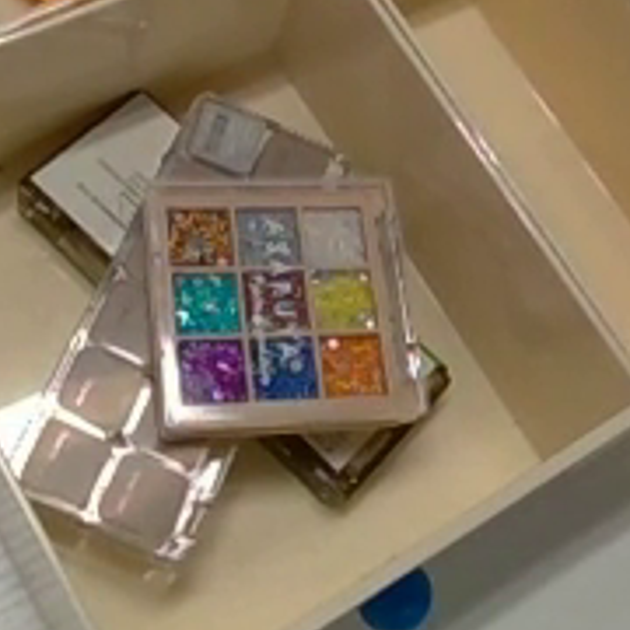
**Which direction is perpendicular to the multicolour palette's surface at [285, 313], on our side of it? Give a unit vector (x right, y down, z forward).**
[0.24, -0.38, -0.89]

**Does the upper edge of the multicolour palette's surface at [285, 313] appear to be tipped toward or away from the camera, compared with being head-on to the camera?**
Away.

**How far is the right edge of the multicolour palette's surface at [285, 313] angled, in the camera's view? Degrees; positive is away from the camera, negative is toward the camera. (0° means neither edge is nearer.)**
14

